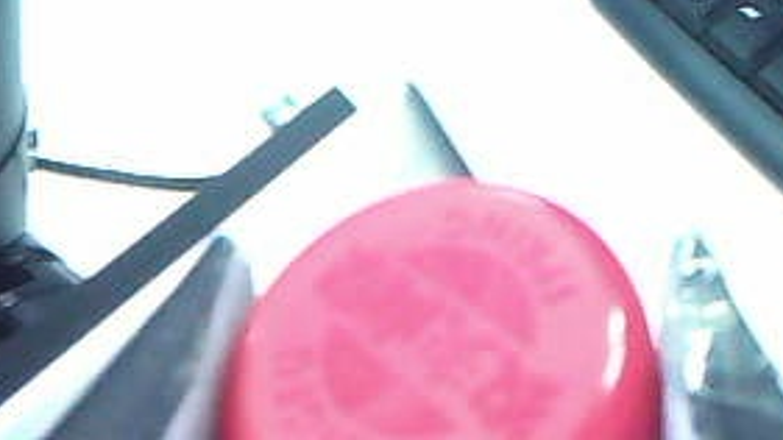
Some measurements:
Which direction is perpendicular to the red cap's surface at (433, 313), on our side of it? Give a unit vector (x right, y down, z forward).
[-0.06, -0.64, -0.77]

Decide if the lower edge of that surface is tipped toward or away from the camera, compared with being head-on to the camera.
Toward.

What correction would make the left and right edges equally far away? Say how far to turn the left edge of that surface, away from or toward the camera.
Turn it toward the camera by 3 deg.

